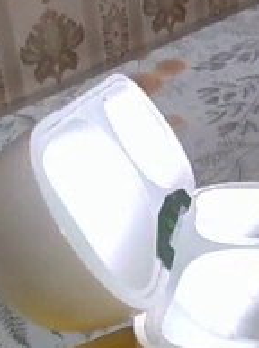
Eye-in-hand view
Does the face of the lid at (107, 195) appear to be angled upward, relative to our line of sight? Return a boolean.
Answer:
true
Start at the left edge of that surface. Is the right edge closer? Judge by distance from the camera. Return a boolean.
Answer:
false
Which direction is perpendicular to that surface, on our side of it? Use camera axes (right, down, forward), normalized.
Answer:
(0.81, -0.51, -0.27)
